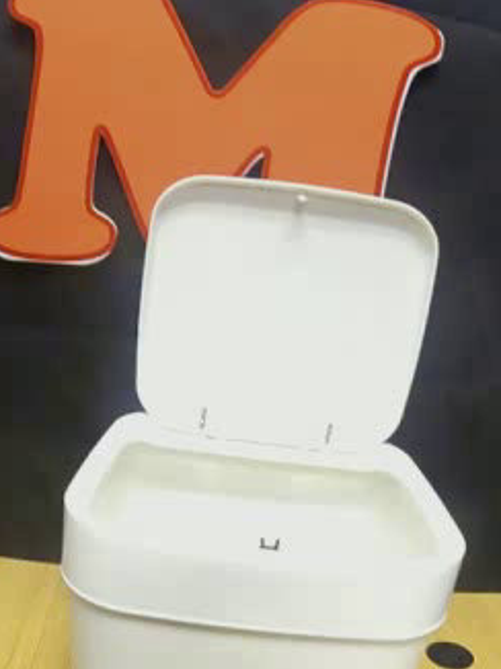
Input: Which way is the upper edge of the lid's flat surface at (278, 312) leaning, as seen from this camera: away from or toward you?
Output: toward me
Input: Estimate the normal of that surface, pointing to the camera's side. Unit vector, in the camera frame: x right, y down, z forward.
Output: x=0.01, y=0.20, z=-0.98
